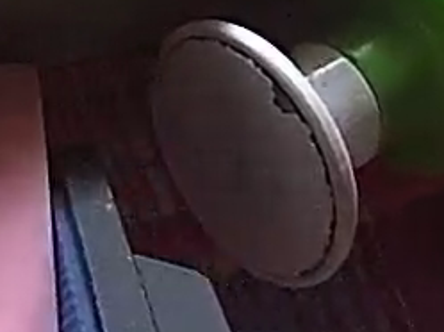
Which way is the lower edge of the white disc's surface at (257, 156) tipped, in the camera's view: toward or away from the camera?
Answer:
away from the camera
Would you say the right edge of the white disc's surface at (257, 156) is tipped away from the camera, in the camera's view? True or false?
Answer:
false
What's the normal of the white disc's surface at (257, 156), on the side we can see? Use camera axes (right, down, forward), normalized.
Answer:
[-0.74, 0.44, -0.51]
